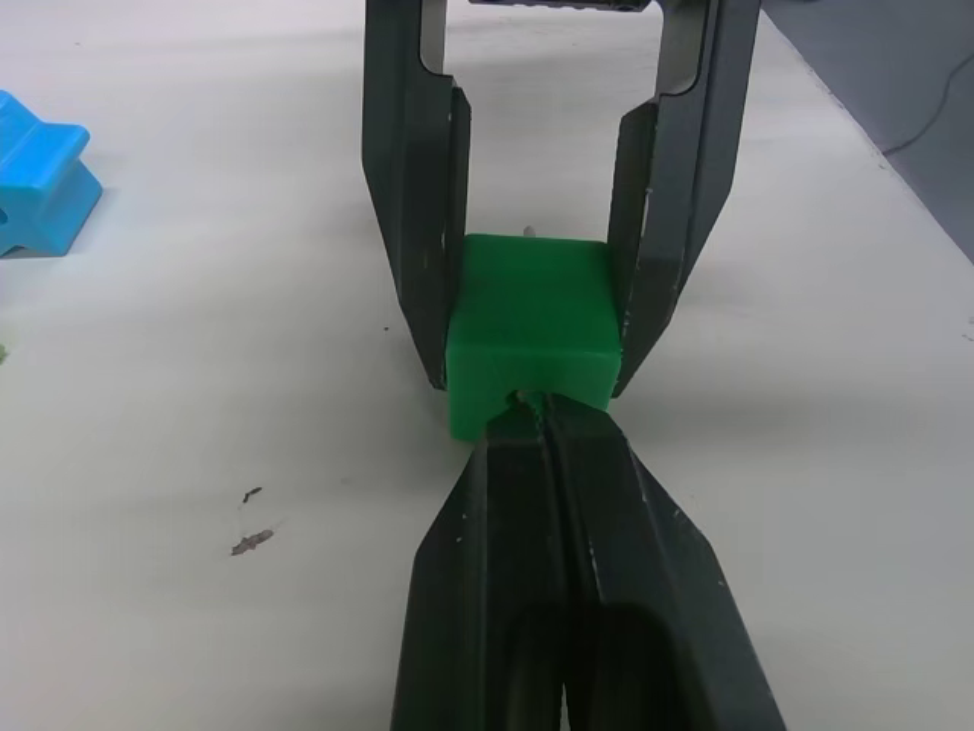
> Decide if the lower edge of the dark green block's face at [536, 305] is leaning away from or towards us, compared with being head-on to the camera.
towards us
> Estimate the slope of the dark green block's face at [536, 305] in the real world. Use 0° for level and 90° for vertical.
4 degrees
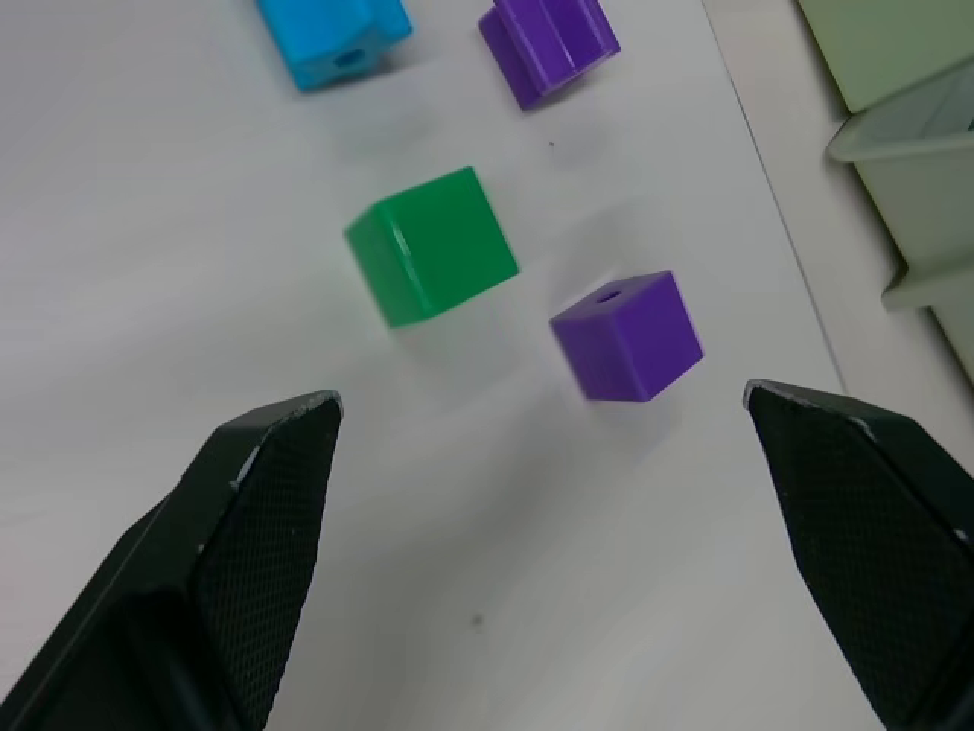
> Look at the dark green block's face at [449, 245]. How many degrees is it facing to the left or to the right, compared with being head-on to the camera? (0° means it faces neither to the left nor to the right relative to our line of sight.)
22 degrees to the right
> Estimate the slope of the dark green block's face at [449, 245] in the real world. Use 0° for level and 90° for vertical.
5 degrees
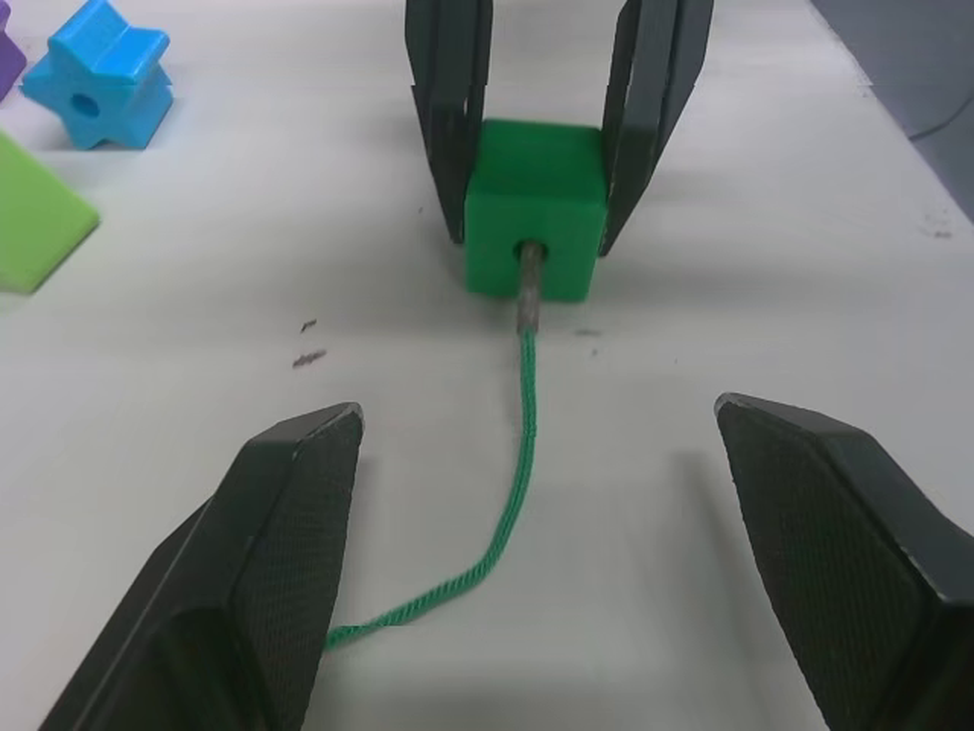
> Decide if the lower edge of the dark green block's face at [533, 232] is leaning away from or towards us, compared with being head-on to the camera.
away from us
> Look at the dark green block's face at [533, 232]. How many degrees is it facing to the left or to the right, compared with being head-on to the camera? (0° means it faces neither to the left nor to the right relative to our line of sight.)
5 degrees to the left
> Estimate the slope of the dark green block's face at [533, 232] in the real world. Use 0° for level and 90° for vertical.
89 degrees
